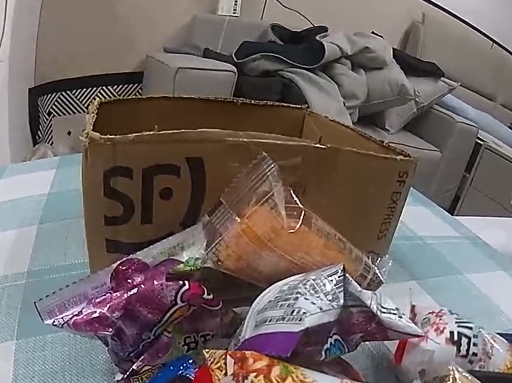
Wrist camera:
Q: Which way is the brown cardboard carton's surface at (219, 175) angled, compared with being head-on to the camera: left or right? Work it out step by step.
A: Normal (right, down, forward): x=0.27, y=0.32, z=-0.91
Result: Right
